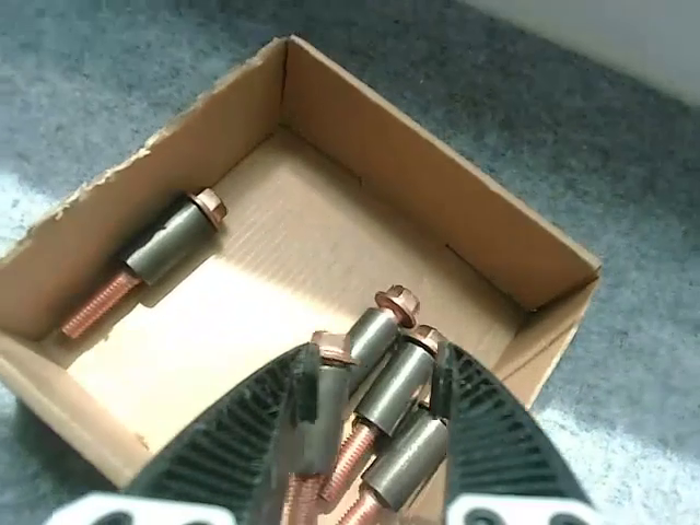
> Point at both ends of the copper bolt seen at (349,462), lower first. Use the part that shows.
(328,504) and (370,423)
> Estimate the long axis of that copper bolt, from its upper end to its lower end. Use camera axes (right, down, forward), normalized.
[-0.49, 0.81, -0.31]
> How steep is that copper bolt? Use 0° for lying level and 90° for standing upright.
6°
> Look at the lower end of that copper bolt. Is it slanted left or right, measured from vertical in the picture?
Left
